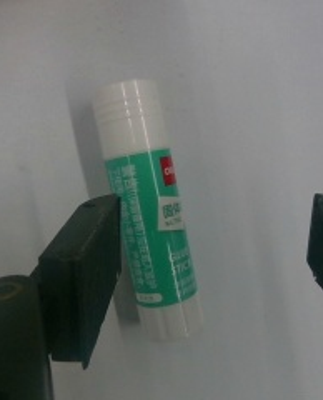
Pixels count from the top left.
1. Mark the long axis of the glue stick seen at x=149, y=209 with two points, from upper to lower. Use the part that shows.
x=124, y=81 and x=174, y=338
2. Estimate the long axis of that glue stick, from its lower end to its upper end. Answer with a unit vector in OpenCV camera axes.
[-0.19, -0.98, -0.07]
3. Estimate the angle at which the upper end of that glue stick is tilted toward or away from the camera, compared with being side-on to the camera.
6 degrees toward
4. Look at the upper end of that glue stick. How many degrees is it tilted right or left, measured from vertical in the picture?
11 degrees left
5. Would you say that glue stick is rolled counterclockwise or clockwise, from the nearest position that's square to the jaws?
counterclockwise
